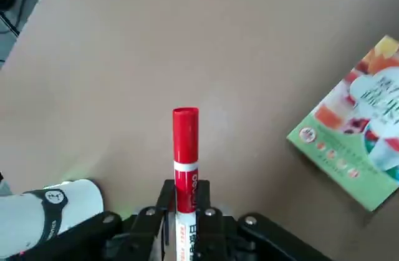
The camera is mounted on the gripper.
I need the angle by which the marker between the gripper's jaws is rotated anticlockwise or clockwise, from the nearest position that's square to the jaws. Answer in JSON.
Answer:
{"direction": "clockwise", "degrees": 2}
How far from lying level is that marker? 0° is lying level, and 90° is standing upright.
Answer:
20 degrees
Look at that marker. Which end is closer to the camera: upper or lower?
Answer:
Upper
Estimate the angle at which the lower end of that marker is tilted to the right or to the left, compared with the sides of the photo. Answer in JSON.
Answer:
{"direction": "left", "degrees": 1}
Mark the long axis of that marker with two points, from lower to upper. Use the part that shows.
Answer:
(x=184, y=260) and (x=186, y=107)
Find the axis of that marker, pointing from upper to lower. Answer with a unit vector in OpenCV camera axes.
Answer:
[-0.02, 0.95, 0.30]
